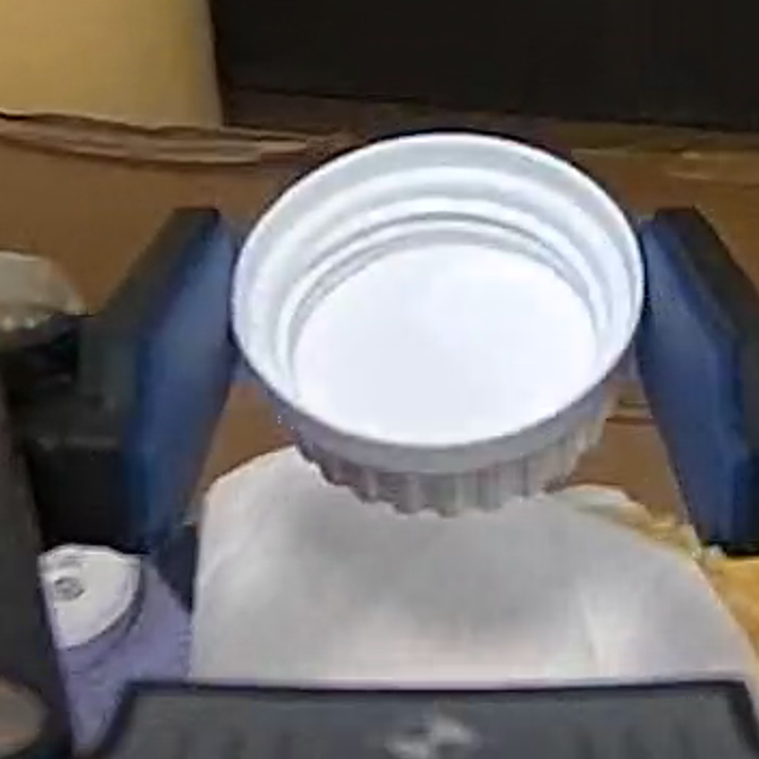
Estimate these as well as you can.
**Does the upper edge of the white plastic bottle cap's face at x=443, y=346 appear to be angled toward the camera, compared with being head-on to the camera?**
No

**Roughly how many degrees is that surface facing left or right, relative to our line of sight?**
Left by 5 degrees

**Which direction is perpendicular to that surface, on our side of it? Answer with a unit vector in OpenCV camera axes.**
x=-0.11, y=-0.44, z=-0.89

